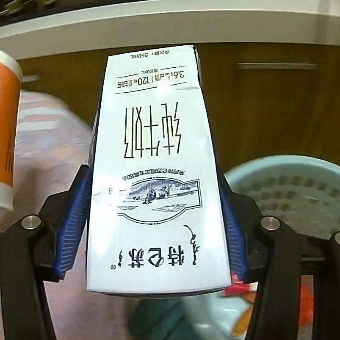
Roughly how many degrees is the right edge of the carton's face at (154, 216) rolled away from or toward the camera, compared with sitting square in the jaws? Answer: toward by 9°
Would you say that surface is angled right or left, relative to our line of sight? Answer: left
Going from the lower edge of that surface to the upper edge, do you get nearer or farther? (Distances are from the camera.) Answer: farther
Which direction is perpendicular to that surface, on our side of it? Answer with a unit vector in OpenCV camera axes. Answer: [-0.09, -0.50, -0.86]
